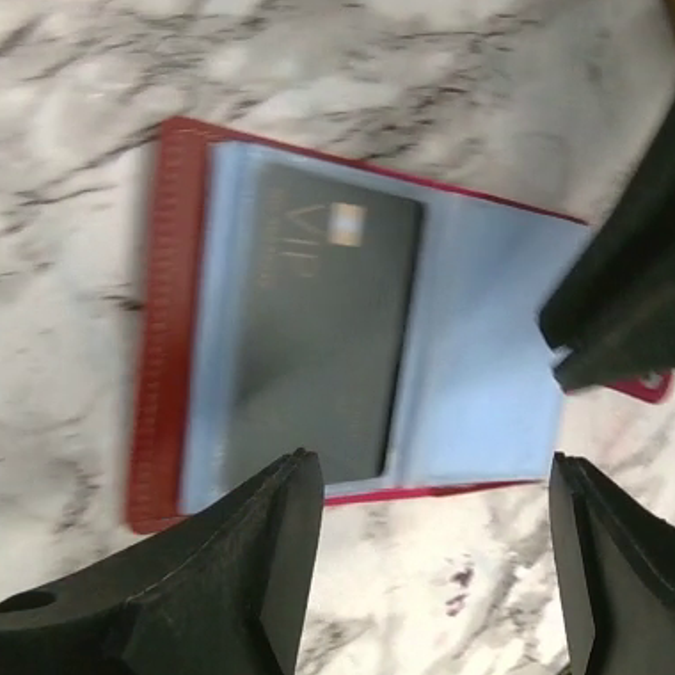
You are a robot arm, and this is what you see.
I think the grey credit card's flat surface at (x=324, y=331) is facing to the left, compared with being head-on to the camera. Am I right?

No.

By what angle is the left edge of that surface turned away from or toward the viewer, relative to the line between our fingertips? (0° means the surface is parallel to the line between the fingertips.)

41 deg toward the viewer.

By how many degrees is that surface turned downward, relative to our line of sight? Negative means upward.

14

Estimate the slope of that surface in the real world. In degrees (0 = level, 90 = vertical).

2 deg.

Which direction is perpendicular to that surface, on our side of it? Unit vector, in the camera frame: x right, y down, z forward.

x=0.52, y=0.21, z=-0.83

